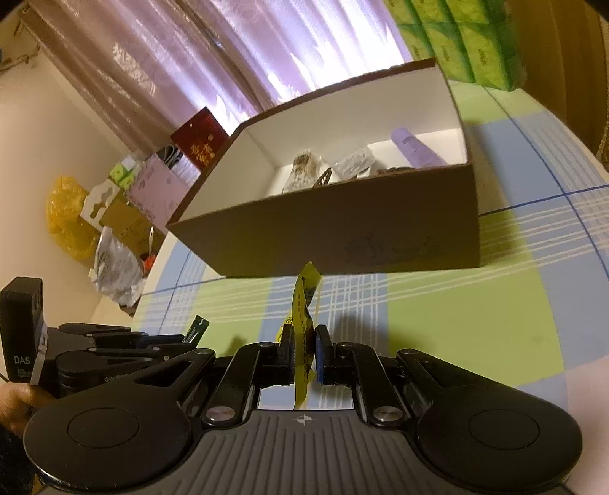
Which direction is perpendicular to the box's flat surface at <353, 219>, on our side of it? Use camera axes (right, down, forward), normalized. [-0.27, 0.80, -0.53]
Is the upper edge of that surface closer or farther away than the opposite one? Closer.
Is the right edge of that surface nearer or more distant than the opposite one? Nearer.
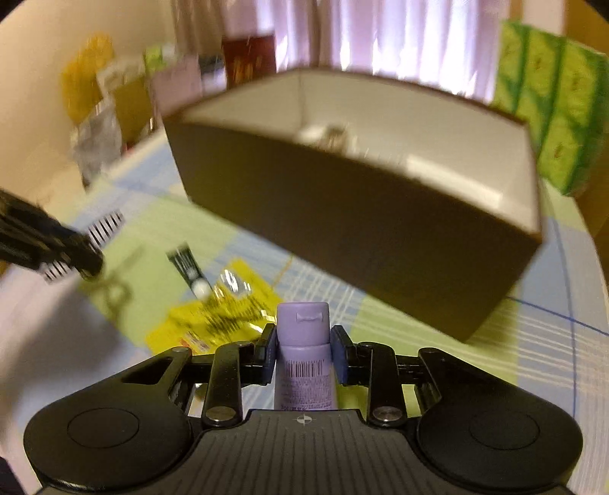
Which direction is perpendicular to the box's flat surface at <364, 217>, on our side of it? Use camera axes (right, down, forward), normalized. [-0.59, 0.61, -0.53]
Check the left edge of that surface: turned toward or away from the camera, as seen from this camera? Away from the camera.
